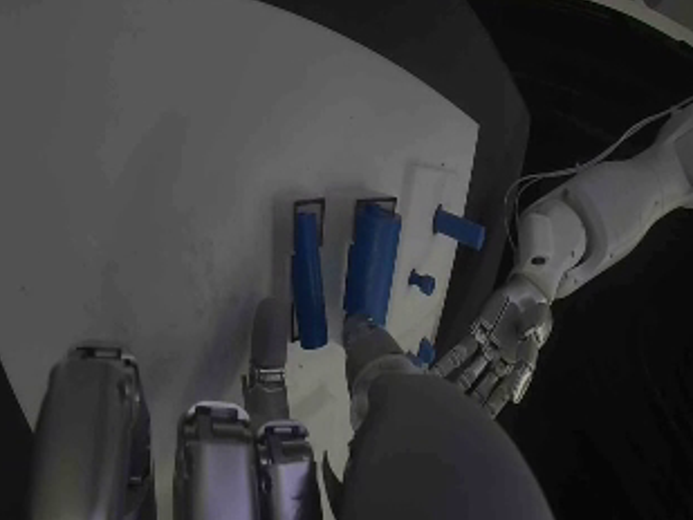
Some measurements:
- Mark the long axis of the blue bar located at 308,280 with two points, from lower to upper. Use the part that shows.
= 313,348 and 303,211
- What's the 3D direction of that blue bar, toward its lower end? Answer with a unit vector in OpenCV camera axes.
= x=0.05, y=0.99, z=0.15
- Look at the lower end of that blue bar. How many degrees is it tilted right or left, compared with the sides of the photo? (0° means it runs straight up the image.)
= right by 4 deg
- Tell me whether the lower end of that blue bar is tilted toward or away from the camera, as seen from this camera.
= away from the camera
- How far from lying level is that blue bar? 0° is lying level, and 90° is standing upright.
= 11 deg
